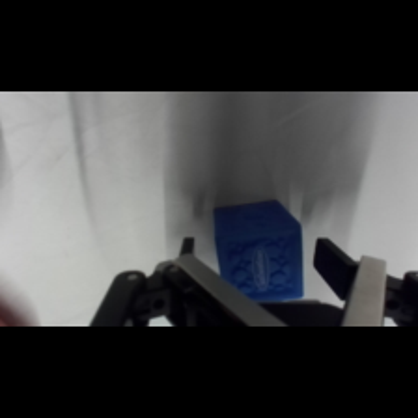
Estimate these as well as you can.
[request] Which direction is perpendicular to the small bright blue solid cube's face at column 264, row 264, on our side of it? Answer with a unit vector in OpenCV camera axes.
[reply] [-0.06, 0.23, -0.97]
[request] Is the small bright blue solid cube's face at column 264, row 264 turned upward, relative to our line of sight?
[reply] no
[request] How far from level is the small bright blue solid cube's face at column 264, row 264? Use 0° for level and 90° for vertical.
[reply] 4 degrees
